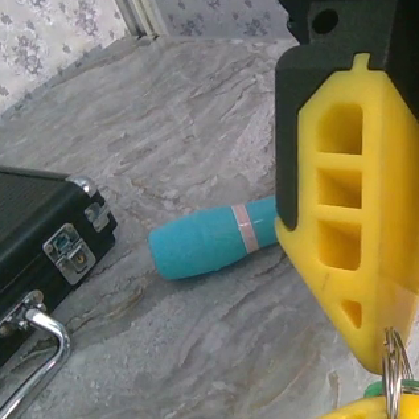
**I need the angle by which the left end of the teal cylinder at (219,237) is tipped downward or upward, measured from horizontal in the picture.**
19° downward

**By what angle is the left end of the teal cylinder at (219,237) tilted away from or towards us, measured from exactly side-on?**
0°

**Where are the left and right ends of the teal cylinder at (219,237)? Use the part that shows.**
(153,261) and (281,215)

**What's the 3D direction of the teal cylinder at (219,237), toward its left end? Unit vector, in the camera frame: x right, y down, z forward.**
(-0.94, 0.34, 0.00)

